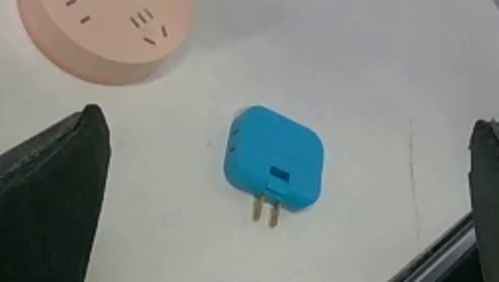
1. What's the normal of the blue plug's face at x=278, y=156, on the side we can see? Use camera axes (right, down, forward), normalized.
[0.53, -0.36, -0.77]
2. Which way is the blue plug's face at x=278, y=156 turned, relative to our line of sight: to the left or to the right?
Right
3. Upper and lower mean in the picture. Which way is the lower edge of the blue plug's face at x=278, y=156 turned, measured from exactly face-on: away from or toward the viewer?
Toward
